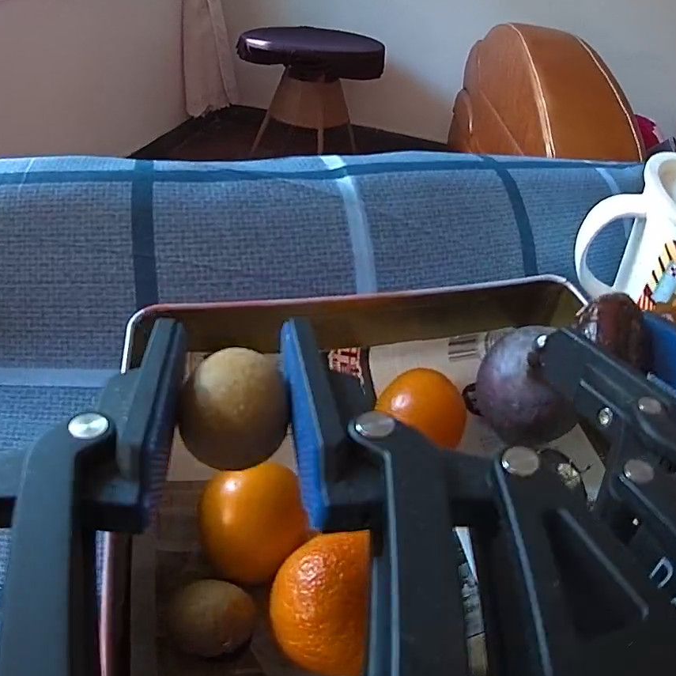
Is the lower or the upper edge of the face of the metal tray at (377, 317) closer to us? upper
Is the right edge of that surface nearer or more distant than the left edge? more distant
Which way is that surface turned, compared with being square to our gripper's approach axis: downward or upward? down
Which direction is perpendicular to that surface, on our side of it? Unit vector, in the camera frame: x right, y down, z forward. x=0.23, y=0.78, z=-0.59
